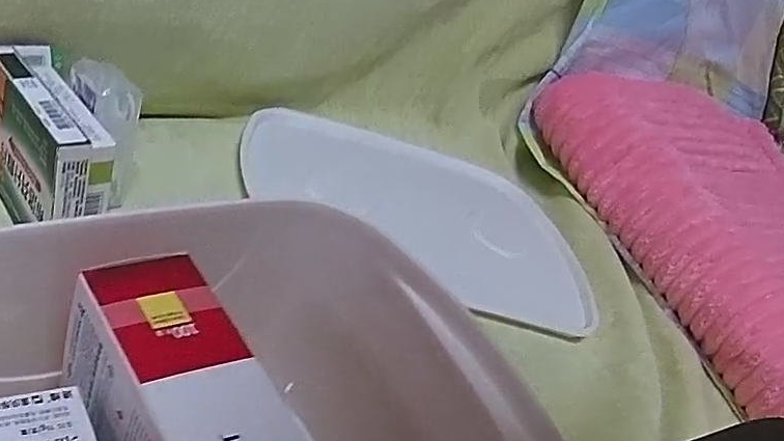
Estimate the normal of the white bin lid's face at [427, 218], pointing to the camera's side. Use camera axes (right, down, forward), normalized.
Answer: x=0.37, y=-0.80, z=-0.48
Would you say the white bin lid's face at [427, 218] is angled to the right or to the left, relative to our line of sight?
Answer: to the right
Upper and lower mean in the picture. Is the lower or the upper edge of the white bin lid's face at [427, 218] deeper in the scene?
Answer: the upper edge
